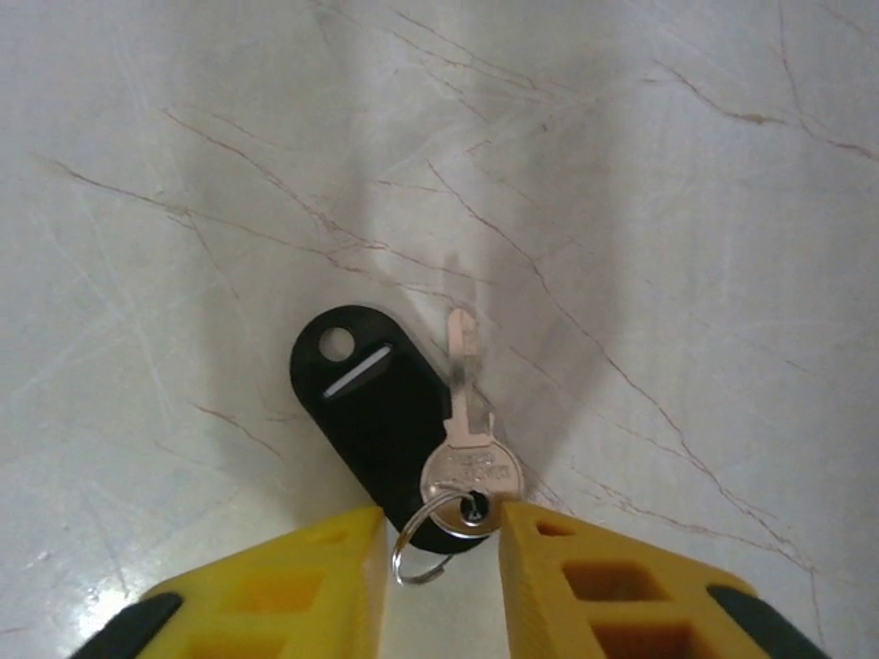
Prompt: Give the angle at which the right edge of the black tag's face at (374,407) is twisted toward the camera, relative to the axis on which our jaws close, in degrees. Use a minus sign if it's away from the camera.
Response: -4

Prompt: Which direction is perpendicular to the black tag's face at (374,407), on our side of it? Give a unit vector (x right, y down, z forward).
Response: [0.07, -0.13, -0.99]

